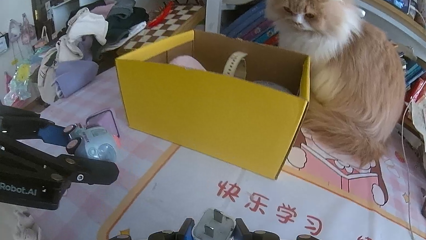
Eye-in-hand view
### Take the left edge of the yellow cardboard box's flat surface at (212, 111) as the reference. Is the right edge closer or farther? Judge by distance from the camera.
closer

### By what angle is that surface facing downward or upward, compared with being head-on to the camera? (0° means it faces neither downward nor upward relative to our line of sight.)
downward by 32 degrees

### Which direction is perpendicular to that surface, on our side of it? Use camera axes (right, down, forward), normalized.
(-0.40, 0.52, -0.75)

